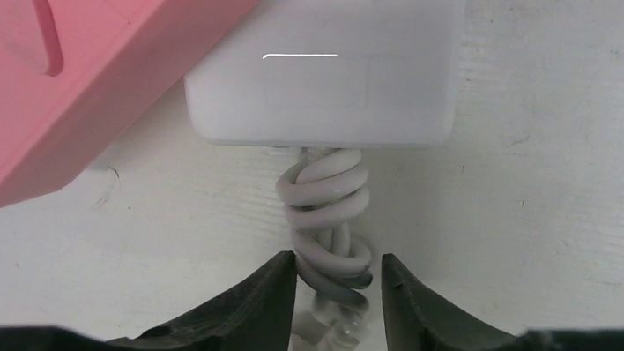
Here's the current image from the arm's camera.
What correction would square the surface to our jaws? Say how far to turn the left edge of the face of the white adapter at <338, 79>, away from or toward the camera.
Turn it 2 degrees toward the camera
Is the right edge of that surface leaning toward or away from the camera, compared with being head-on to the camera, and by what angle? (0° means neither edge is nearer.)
4 degrees toward
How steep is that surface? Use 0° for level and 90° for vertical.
2 degrees
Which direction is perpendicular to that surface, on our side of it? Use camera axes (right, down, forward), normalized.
(-0.13, 0.30, -0.95)
